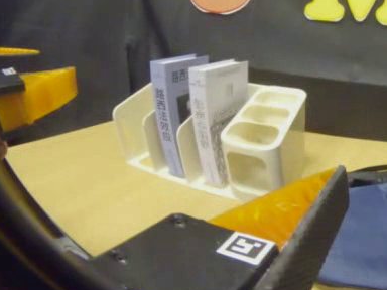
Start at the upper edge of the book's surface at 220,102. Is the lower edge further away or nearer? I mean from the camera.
Further away.
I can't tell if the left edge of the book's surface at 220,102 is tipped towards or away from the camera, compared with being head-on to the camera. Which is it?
Towards the camera.
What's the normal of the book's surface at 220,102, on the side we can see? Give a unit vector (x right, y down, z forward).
x=0.80, y=0.13, z=-0.59
